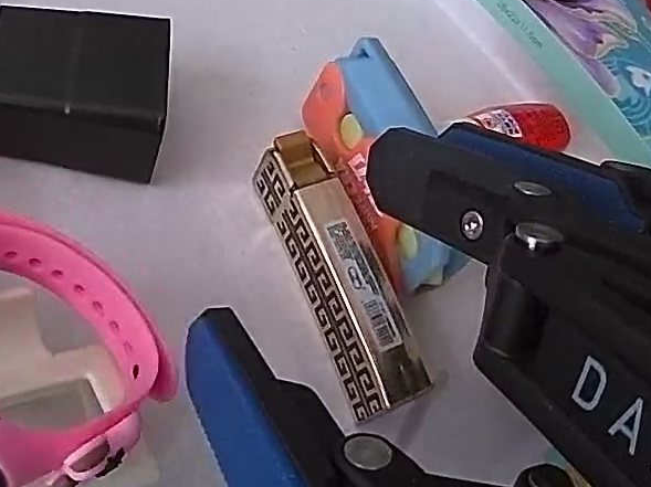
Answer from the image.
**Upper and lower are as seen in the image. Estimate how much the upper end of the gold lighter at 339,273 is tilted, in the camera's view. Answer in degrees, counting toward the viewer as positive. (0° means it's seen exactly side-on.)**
-14

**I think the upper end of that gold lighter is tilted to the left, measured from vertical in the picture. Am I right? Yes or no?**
Yes.

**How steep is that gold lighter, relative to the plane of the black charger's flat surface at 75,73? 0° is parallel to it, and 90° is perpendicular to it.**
1°.

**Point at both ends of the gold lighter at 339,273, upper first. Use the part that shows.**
276,137 and 393,412

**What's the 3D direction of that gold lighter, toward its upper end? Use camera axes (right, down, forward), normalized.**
(-0.41, -0.87, 0.28)

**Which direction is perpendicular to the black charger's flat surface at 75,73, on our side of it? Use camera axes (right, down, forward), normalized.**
(0.34, -0.45, -0.82)

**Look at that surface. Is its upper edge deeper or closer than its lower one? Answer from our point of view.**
Deeper.

